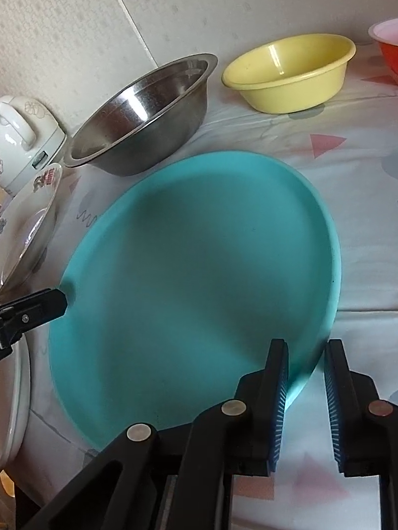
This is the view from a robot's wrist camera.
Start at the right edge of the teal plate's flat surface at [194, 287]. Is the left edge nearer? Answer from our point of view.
No
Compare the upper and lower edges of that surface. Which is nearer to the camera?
The lower edge
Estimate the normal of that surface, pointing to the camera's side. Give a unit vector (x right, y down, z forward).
[-0.50, -0.47, -0.73]
